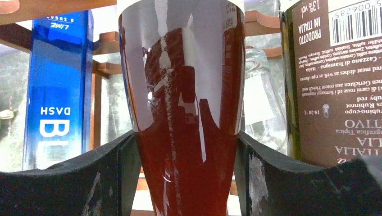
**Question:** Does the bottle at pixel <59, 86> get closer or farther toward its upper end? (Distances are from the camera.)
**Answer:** farther

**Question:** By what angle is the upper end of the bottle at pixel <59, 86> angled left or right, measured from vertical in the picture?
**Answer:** right by 3 degrees

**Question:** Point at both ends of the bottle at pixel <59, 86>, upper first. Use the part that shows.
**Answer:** <64, 2> and <55, 167>

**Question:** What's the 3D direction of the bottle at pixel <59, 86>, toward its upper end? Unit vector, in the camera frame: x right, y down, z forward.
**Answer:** [-0.01, -1.00, 0.10]

